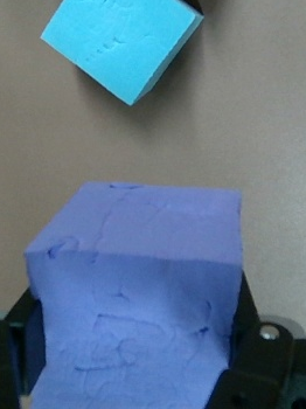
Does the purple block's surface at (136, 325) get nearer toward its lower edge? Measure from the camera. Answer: Nope.
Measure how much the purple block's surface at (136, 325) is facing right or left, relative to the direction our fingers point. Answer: Left by 7 degrees.
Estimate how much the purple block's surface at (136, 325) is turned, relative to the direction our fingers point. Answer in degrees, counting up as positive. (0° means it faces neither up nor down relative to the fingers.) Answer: -6
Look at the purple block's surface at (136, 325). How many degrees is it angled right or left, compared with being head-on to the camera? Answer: Left by 13 degrees.
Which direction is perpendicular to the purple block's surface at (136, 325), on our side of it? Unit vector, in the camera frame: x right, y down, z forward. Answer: [-0.15, 0.34, -0.93]
